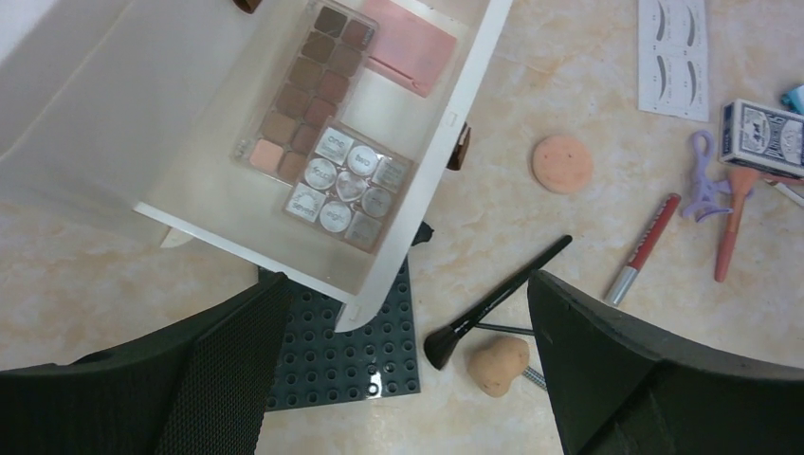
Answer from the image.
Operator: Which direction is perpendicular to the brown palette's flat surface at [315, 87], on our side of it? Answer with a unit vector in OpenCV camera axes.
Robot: x=0.12, y=-0.05, z=-0.99
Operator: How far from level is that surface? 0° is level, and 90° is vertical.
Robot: 8°
